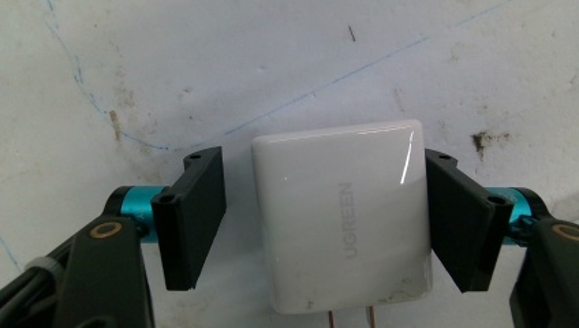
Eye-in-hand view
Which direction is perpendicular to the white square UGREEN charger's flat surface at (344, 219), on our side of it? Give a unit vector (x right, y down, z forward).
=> x=0.01, y=0.06, z=-1.00
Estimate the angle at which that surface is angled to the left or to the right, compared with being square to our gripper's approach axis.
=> 1 degree right.
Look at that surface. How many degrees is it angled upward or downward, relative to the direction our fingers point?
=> 14 degrees up.
